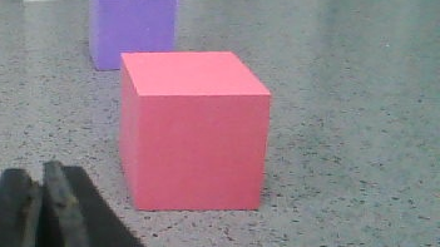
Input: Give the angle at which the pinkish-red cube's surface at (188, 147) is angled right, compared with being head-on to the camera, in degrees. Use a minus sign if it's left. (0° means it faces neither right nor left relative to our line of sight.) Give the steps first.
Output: Normal (right, down, forward): (0.25, 0.43, -0.87)
Result: 13
